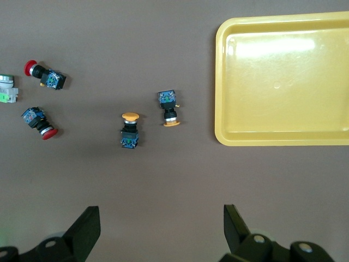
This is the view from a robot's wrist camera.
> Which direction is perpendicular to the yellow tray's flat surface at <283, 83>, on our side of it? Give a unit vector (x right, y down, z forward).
[-0.08, 0.27, -0.96]
